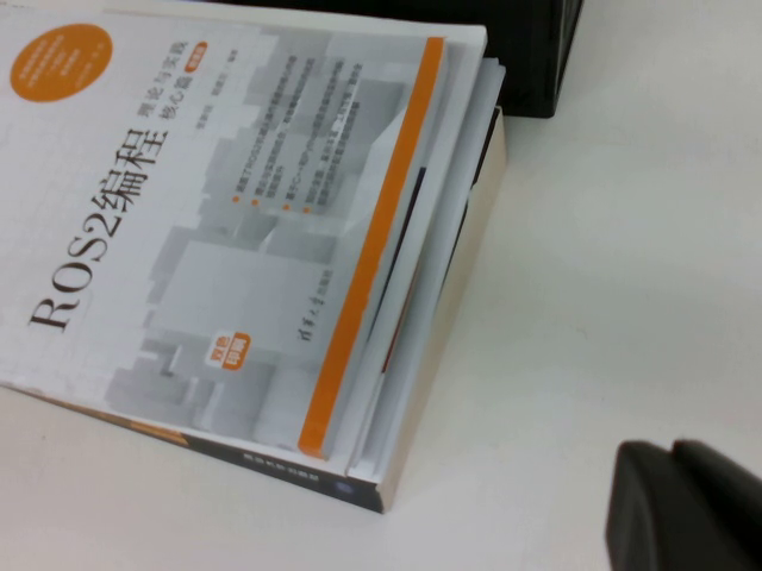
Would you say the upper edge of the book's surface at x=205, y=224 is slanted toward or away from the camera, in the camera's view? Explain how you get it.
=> Normal (right, down, forward): (-0.12, -0.47, -0.87)
Result: away
